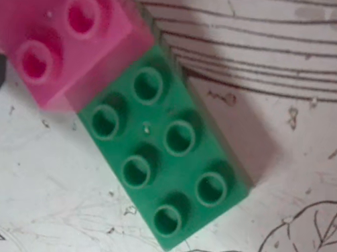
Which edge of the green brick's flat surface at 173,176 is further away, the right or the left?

left

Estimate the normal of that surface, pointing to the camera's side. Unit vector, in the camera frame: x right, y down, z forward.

(-0.27, -0.01, -0.96)

